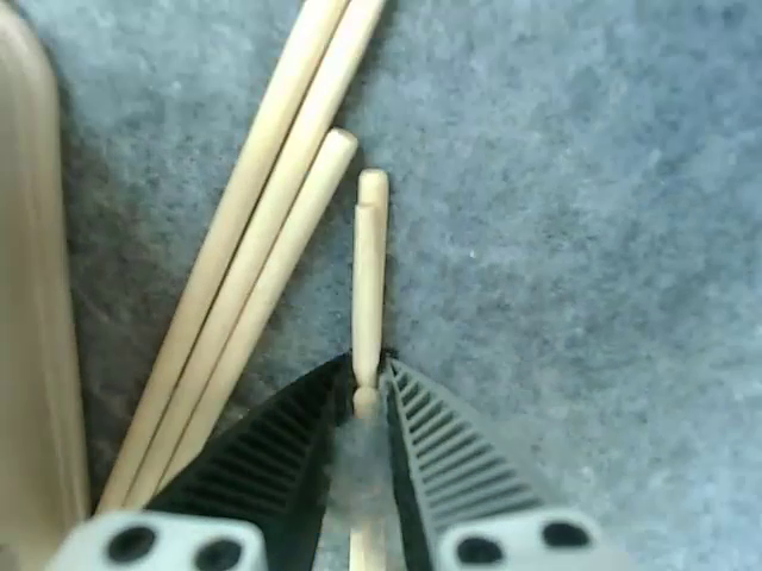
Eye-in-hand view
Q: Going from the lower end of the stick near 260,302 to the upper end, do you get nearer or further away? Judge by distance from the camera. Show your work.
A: Ends: upper 349,134; lower 161,488
Axis, lower to upper (right, down, forward): (0.49, -0.78, -0.39)
Result: Nearer.
